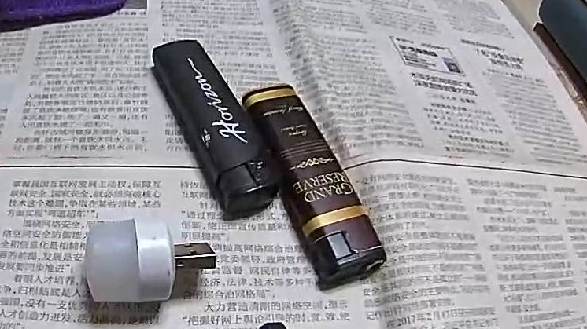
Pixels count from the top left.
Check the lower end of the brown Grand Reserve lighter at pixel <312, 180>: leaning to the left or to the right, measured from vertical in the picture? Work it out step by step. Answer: Ends: lower <352, 280>; upper <266, 83>
Result: right
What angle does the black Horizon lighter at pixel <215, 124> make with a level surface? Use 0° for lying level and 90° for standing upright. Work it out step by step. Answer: Ends: upper <170, 40>; lower <257, 211>
Axis, lower to upper (right, down, forward): x=-0.43, y=-0.76, z=0.48
Up: x=0.24, y=-0.62, z=-0.75
Result: 1°
